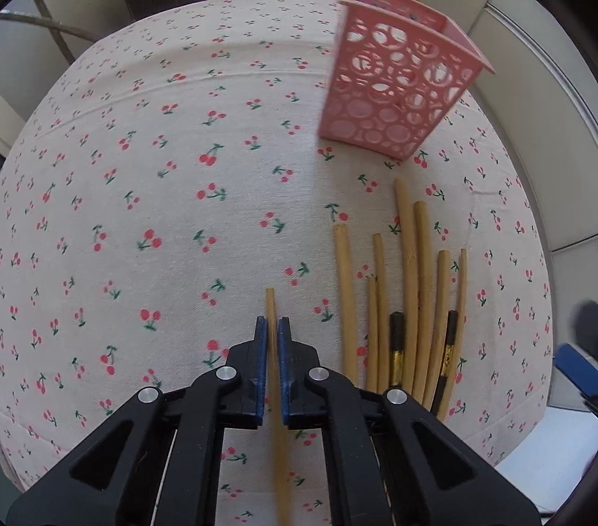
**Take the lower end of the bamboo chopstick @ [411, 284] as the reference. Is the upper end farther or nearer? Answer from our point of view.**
farther

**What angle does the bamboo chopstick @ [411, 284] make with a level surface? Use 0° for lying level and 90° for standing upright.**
2°

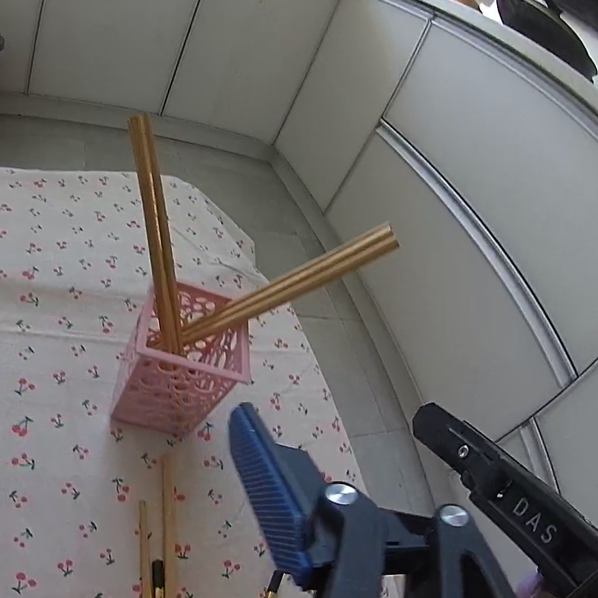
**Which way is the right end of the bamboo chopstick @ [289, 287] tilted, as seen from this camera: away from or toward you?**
toward

